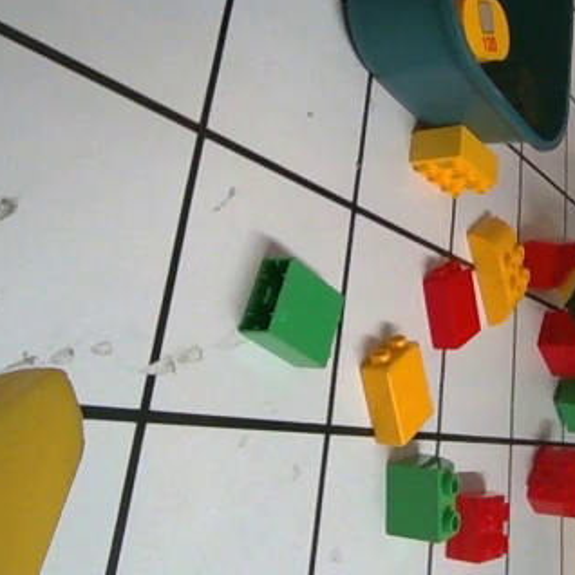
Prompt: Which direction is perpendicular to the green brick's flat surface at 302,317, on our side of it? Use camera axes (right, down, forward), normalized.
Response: (0.76, -0.01, -0.65)

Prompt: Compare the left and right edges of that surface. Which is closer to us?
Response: Left.

